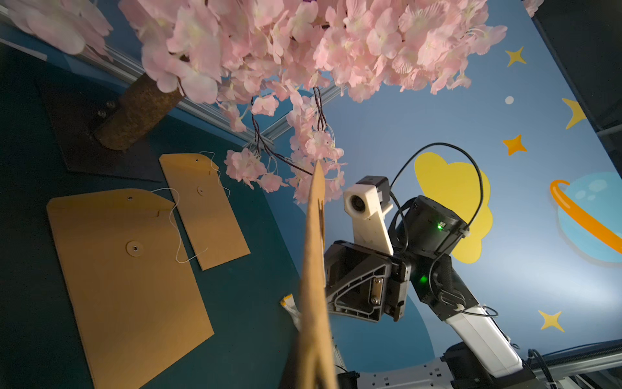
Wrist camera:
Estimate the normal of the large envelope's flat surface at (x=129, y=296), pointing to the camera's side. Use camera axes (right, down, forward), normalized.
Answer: (0.87, -0.42, -0.25)
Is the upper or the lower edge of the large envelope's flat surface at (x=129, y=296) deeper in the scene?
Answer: upper
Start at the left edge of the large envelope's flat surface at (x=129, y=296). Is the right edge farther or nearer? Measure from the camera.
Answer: farther
